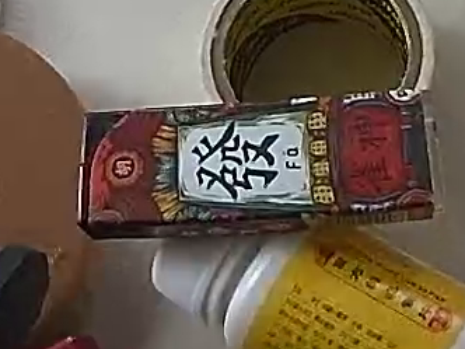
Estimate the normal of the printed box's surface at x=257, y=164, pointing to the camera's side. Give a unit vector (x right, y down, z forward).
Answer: [-0.15, -0.32, -0.93]
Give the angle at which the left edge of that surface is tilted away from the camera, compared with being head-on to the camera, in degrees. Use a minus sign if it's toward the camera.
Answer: 8
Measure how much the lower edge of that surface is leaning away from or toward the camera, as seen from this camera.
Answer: 20° toward.
